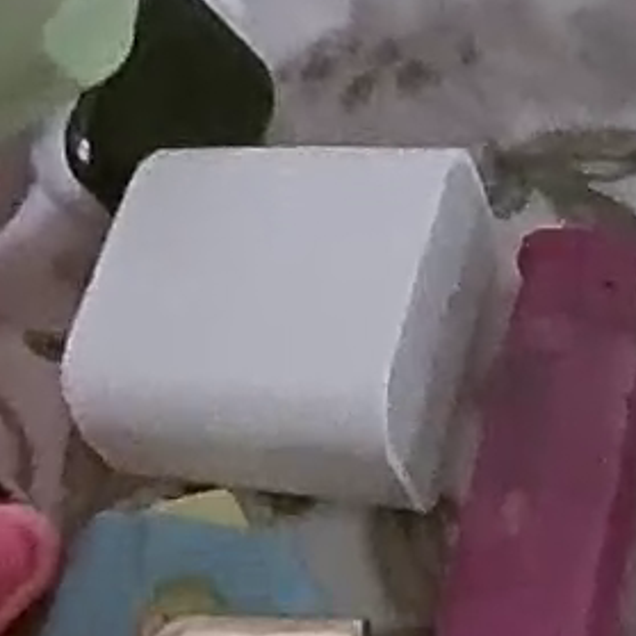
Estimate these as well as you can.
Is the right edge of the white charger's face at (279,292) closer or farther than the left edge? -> closer
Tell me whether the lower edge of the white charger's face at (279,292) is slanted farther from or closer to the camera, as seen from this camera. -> closer
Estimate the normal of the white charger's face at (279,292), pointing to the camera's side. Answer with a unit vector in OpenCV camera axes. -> x=-0.31, y=-0.53, z=-0.79
